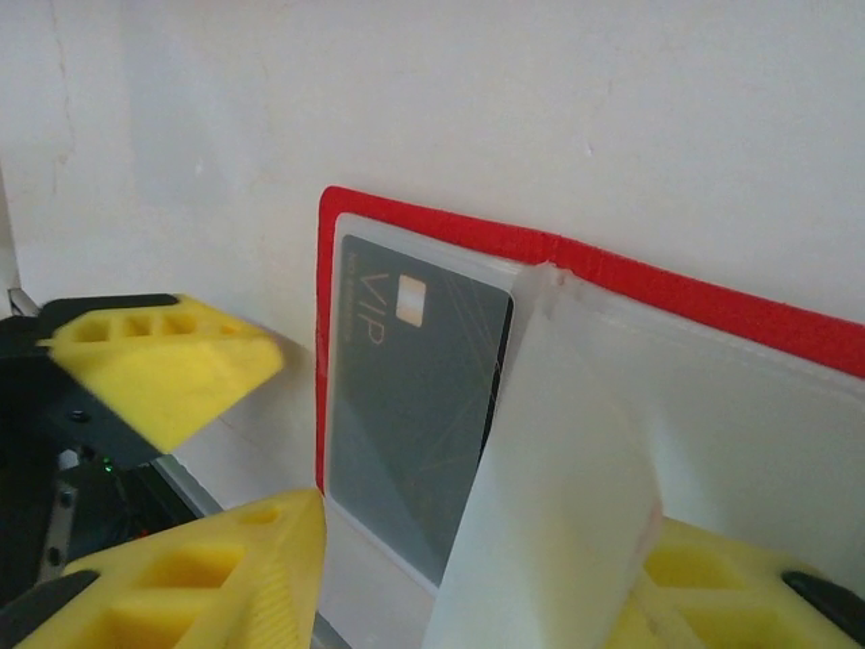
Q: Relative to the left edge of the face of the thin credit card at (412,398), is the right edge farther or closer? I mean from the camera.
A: Closer
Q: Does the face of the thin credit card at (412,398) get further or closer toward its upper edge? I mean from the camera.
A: Closer
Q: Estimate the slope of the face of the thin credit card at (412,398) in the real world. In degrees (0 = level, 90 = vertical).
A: 0°
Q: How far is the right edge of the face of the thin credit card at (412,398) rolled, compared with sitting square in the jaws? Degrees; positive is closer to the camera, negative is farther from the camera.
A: 42
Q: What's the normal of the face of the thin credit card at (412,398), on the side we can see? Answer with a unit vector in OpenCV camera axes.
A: x=-0.67, y=0.20, z=-0.72
